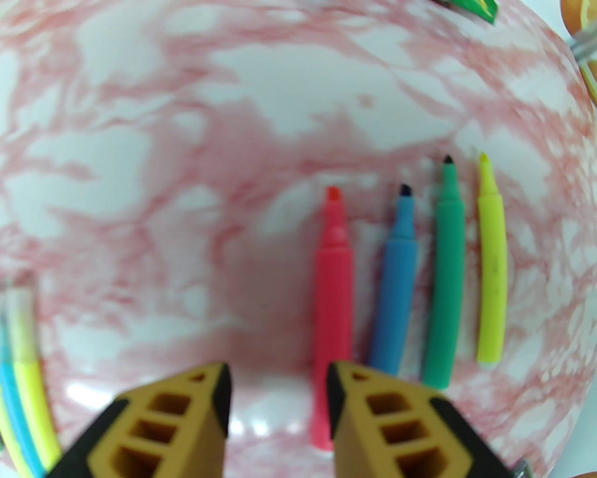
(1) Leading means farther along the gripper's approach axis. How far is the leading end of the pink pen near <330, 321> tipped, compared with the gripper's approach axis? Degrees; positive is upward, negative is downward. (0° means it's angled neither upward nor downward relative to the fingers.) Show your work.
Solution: Ends: upper <337, 187>; lower <315, 450>
Axis, lower to upper (right, down, forward): [0.05, -1.00, 0.08]
Fingers: [-0.05, -0.49, 0.87]
Result: 56
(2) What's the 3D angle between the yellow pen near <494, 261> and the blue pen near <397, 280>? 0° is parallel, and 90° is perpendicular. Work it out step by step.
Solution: Ends: upper <483, 153>; lower <487, 368>
Axis, lower to upper (right, down, forward): [-0.02, -1.00, 0.08]
Other ends: upper <405, 184>; lower <381, 374>
Other axis, lower to upper: [0.14, -0.98, 0.13]
Result: 9 degrees.
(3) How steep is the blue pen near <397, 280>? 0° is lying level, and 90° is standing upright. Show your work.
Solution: Ends: upper <405, 184>; lower <381, 374>
Axis, lower to upper (right, down, forward): [0.14, -0.98, 0.13]
Up: [0.20, -0.06, -0.98]
Result: 2 degrees.
